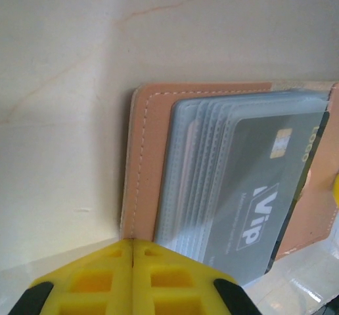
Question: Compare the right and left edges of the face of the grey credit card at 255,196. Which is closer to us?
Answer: The left edge

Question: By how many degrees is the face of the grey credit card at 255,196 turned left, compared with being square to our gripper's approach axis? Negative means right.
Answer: -26

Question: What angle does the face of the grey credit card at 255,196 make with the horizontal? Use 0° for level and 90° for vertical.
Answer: 3 deg

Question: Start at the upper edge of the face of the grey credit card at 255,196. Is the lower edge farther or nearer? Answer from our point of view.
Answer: Farther

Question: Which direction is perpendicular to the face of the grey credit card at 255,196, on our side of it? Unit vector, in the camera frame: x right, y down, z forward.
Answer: (0.55, 0.38, -0.74)

